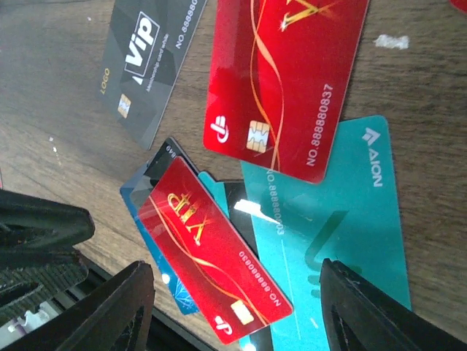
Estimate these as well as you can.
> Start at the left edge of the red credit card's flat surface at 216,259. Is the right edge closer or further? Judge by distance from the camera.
Closer
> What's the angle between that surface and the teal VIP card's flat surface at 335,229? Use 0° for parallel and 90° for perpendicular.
1°
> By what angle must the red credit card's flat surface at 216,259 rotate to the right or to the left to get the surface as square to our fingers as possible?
Turn it to the right by 35°
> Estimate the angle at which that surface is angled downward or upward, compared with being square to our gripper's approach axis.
Upward by 10°
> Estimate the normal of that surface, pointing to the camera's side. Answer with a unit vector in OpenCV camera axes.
(-0.57, 0.21, -0.80)
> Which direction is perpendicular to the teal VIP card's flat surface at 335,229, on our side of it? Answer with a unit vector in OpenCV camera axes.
(-0.55, 0.22, -0.81)
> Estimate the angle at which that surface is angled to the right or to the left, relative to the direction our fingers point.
To the left by 33°
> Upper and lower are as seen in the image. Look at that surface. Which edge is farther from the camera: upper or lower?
The lower edge
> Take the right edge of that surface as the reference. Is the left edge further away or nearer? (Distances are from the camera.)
Further away
